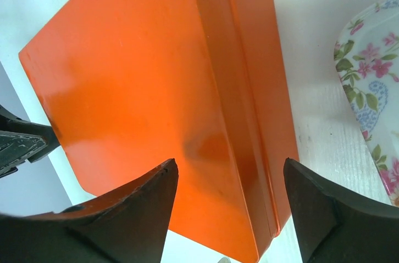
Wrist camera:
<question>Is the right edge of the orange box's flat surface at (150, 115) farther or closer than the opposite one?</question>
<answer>closer</answer>
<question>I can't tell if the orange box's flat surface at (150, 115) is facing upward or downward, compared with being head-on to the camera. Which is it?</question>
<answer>downward</answer>
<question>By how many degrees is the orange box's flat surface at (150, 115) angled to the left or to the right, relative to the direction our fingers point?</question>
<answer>to the left by 39°</answer>
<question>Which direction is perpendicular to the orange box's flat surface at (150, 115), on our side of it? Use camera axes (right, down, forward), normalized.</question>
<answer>[-0.69, 0.34, -0.64]</answer>
